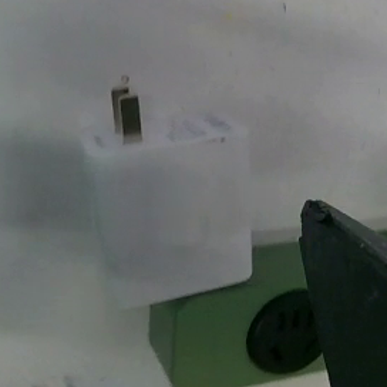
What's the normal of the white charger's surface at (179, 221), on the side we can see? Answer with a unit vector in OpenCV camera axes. (0.34, 0.36, -0.87)
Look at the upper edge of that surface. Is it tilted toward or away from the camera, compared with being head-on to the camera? Toward.
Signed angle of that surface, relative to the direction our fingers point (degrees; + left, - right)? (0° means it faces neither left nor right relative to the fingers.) -21
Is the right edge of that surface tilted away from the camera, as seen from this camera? Yes.
